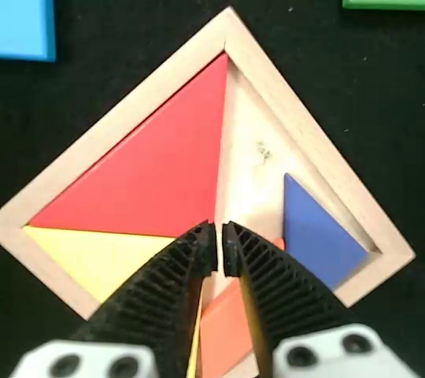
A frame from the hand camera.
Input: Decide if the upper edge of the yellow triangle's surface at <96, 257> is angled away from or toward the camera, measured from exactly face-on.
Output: toward
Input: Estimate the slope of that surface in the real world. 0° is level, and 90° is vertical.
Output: 4°
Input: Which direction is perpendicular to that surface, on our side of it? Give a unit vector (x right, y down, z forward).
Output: (-0.04, 0.30, -0.95)
